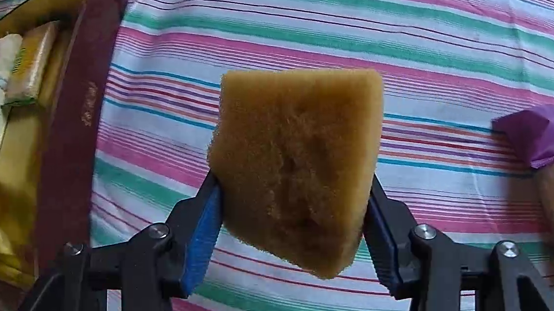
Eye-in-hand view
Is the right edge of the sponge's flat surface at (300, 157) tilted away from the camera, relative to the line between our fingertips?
Nope
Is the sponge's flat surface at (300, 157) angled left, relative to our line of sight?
Yep
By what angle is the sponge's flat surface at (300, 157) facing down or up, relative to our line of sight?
Down by 8 degrees
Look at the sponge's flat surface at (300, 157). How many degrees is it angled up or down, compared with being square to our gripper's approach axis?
Up by 19 degrees
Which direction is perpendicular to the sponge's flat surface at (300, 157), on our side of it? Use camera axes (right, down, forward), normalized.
(-0.48, 0.12, -0.87)
